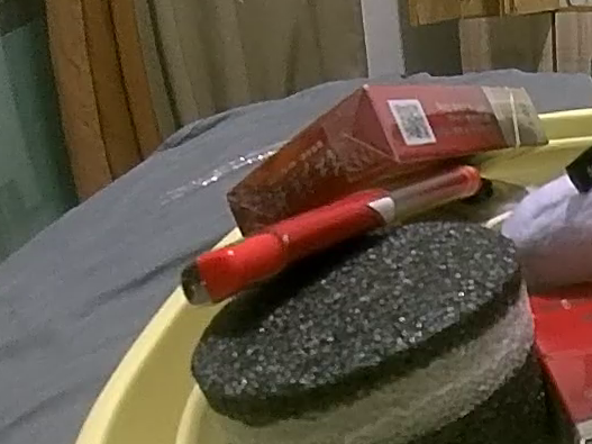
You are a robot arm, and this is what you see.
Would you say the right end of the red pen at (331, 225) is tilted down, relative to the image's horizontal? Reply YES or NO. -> NO
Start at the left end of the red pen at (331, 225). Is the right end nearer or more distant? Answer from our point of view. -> More distant.
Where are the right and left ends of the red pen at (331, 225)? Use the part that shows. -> (484, 176) and (184, 290)
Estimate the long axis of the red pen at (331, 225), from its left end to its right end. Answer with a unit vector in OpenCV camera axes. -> [0.71, -0.24, 0.67]
